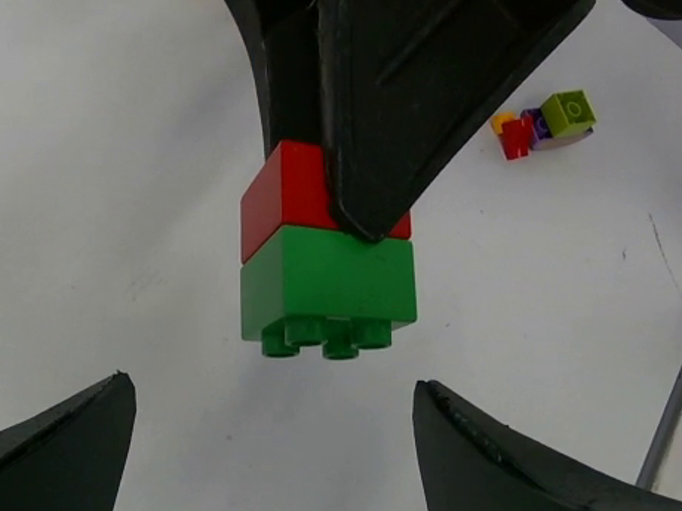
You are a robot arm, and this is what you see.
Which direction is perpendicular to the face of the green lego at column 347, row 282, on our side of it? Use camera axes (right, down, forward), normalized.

(0.39, -0.27, -0.88)

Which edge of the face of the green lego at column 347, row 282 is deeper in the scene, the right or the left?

Right.

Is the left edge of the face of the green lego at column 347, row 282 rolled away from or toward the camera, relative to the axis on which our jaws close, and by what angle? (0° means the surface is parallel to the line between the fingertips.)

Toward by 19 degrees.

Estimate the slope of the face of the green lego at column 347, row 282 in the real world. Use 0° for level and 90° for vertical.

6 degrees.

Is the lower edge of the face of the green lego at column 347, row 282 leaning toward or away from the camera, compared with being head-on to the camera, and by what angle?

Toward by 15 degrees.

